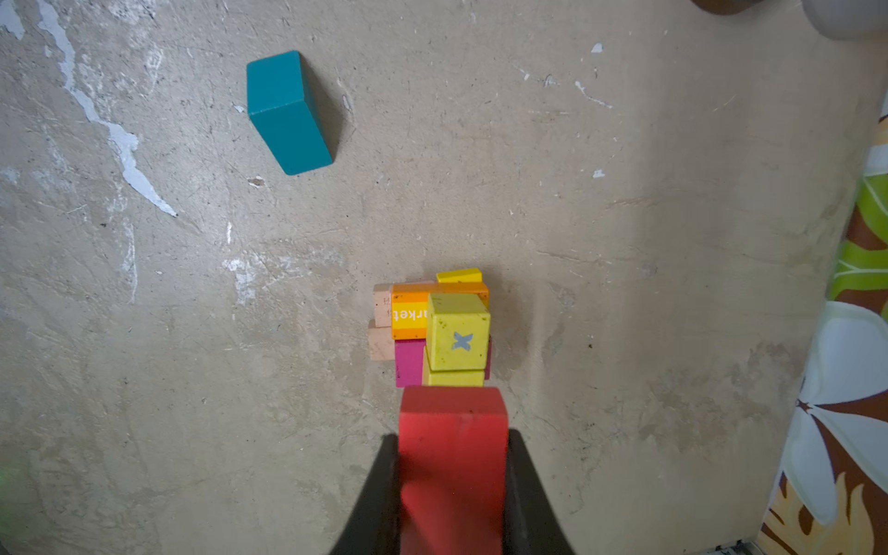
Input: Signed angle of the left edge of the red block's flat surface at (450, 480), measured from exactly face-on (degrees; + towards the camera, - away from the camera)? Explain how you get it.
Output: Normal (right, down, forward): [0.00, 0.07, -1.00]
Result: 1
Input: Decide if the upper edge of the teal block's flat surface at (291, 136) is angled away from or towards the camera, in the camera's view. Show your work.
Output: Normal (right, down, forward): [0.28, 0.84, -0.46]
Result: towards the camera
